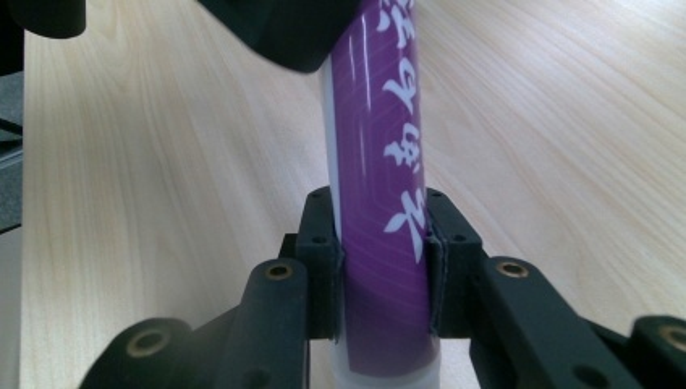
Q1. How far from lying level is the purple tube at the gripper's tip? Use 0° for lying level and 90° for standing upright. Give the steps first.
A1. Ends: lower (391, 376); upper (366, 0)
Axis, upper to lower (right, down, forward): x=0.08, y=0.99, z=0.11
Up: x=-0.08, y=-0.53, z=-0.85
Result: 38°

